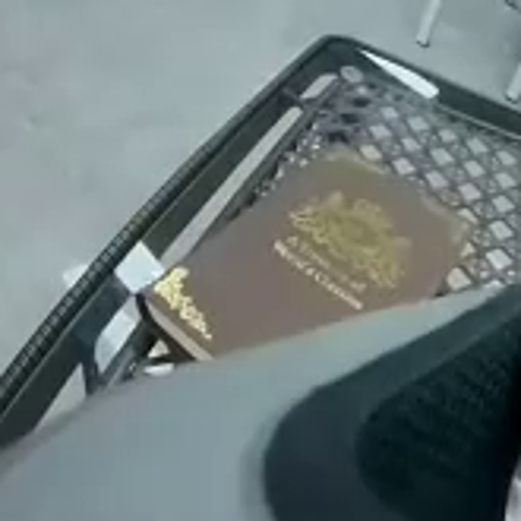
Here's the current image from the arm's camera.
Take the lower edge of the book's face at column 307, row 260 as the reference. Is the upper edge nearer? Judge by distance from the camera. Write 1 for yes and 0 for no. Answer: 0
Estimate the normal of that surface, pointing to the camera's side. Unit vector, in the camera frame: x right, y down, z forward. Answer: (0.07, -0.56, -0.82)
